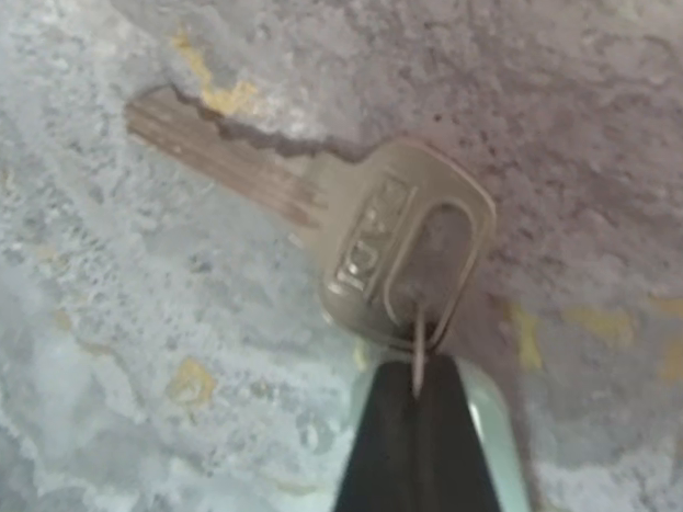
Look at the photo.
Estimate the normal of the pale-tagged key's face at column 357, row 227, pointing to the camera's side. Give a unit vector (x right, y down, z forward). (-0.20, 0.52, -0.83)
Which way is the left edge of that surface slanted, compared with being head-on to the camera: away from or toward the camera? Away from the camera
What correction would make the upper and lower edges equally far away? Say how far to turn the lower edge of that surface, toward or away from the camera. Turn it toward the camera by 30 degrees
